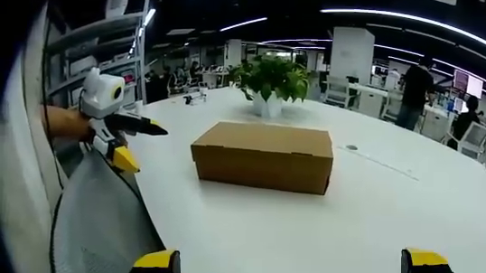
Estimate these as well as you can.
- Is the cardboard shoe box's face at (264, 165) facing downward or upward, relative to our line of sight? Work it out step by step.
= Normal (right, down, forward): [-0.32, 0.39, -0.87]
Result: downward
